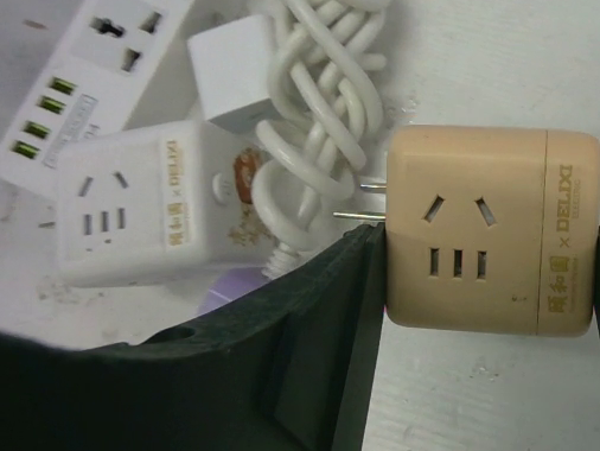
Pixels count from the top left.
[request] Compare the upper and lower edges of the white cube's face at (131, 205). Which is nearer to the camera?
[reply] lower
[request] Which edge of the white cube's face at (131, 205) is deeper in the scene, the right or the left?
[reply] left
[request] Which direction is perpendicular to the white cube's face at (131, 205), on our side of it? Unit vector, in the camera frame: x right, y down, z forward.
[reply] [-0.41, -0.09, -0.91]
